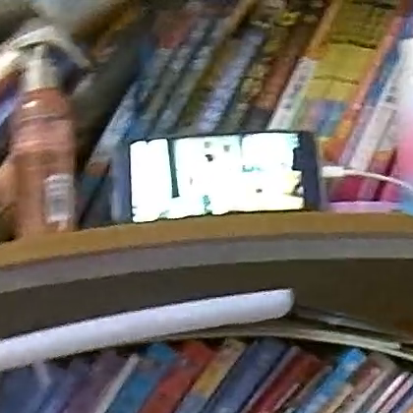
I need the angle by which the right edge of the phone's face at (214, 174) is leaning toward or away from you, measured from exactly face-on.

4° away

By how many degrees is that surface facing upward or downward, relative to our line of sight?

27° up

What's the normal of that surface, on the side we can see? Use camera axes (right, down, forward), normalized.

[0.06, -0.41, -0.91]

